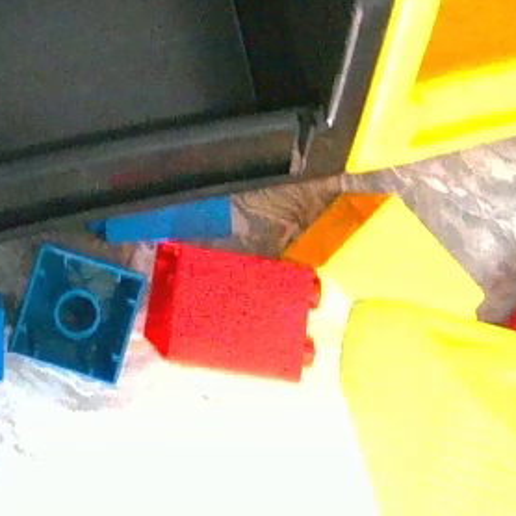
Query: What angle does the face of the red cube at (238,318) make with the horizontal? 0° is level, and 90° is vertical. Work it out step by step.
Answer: Normal (right, down, forward): [0.33, 0.09, -0.94]
Up: [0.32, 0.10, -0.94]
Result: 1°
